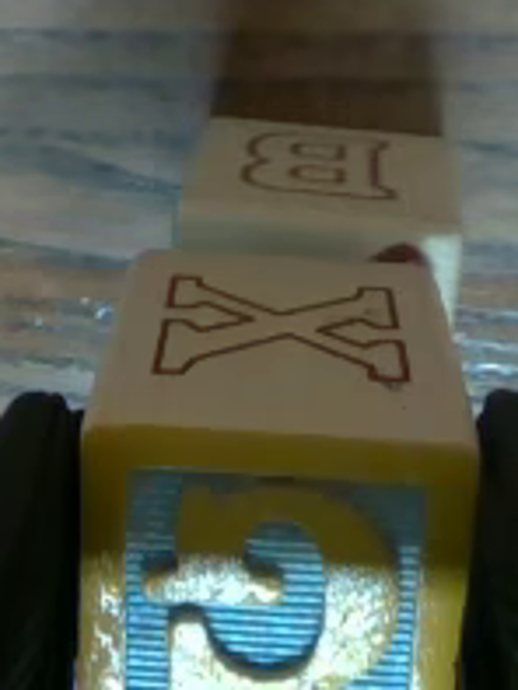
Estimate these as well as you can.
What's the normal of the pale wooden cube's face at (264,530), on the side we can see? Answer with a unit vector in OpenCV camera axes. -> (-0.05, 0.33, -0.94)
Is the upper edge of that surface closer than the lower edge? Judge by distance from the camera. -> Yep
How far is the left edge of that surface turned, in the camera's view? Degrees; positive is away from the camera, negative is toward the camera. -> 3
